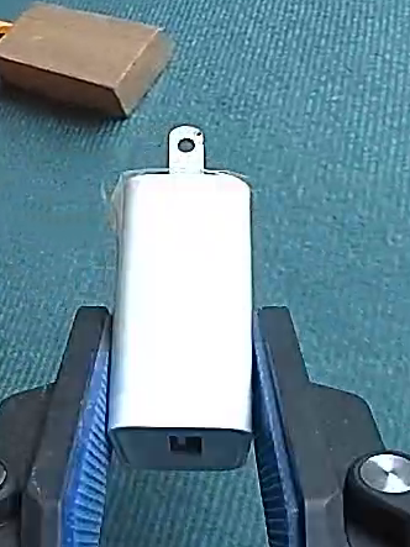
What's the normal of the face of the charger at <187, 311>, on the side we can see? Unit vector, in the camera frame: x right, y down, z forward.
x=-0.01, y=-0.41, z=-0.91
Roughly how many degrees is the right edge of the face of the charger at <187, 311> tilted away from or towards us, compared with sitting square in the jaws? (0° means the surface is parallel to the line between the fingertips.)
2 degrees towards
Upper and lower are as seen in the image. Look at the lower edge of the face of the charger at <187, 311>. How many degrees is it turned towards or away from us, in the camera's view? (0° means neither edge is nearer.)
21 degrees towards
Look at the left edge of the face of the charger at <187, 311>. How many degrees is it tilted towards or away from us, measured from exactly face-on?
2 degrees away
